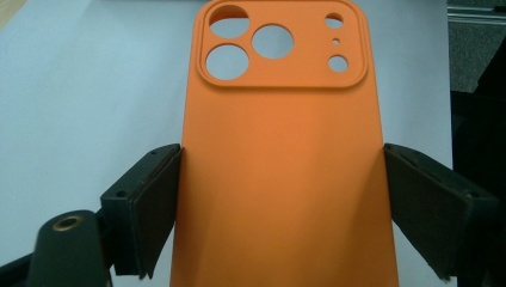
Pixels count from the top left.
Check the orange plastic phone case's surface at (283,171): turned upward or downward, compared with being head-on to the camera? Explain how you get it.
Normal (right, down, forward): (-0.01, -0.26, -0.97)
Result: upward
